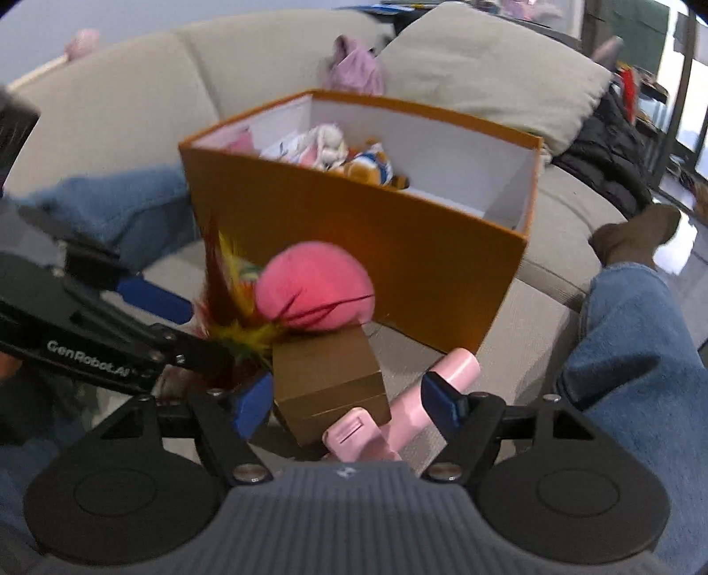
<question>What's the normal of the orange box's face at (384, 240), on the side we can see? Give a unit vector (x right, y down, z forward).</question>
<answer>(-0.53, 0.60, -0.60)</answer>
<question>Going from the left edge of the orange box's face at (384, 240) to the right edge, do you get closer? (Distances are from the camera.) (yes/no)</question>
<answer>Yes.</answer>
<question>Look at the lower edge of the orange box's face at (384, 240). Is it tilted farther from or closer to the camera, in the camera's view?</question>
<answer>Farther.</answer>
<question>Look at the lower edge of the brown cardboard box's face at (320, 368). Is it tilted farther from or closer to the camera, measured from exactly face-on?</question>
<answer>Closer.</answer>
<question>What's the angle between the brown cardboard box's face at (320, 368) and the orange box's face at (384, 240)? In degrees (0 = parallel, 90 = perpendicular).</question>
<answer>82 degrees.</answer>
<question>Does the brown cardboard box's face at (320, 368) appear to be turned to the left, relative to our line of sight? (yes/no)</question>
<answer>Yes.</answer>
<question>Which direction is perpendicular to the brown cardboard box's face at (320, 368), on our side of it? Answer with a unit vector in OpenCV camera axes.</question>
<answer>(-0.10, -0.84, -0.53)</answer>
